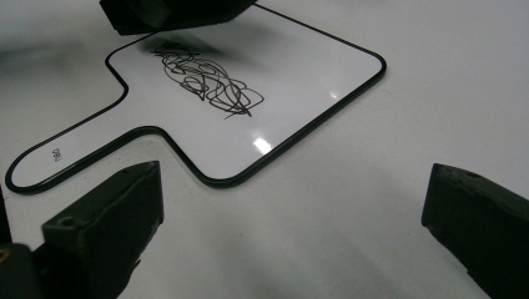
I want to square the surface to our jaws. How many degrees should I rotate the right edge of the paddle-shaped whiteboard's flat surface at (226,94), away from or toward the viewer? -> turn it 7° away from the viewer
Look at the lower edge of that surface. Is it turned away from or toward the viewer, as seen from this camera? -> toward the viewer
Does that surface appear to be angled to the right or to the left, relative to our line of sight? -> to the left
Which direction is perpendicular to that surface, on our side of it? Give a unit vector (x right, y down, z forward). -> [-0.11, -0.62, -0.78]
